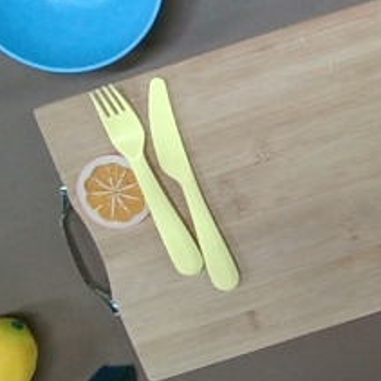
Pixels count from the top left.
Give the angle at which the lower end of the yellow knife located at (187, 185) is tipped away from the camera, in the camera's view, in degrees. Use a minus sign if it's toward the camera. 11
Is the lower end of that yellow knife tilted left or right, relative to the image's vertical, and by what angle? right by 23°
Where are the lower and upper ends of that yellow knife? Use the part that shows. (231, 289) and (144, 82)
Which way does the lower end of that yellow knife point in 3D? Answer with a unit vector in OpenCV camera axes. (0.38, 0.91, 0.19)
